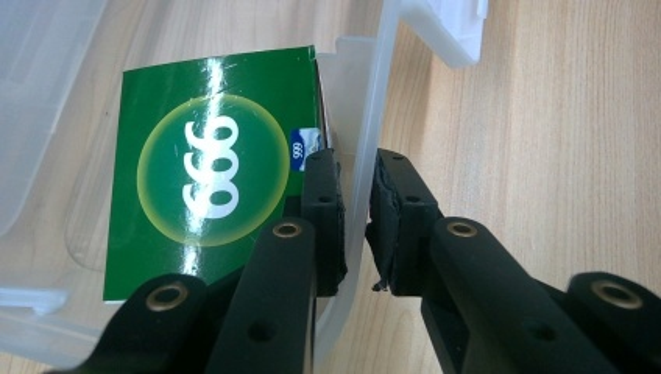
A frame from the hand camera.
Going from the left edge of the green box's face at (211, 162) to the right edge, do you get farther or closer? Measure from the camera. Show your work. Normal (right, down, forward): x=-0.09, y=-0.21, z=-0.97
Result: Closer.
